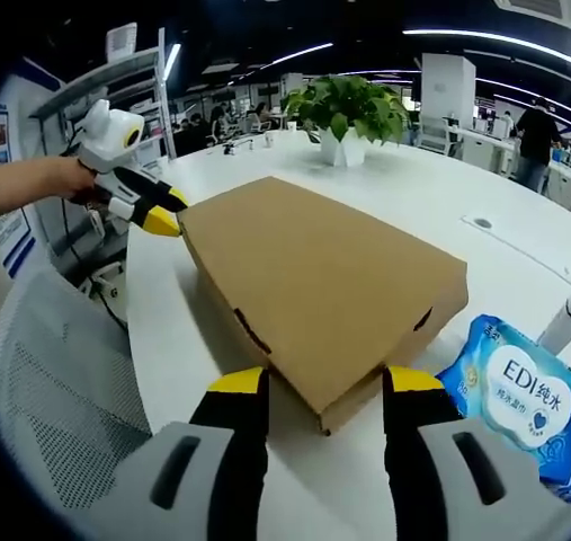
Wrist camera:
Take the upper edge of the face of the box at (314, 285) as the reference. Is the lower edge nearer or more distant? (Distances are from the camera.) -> nearer
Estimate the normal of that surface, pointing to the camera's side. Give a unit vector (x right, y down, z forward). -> [-0.15, -0.76, -0.63]
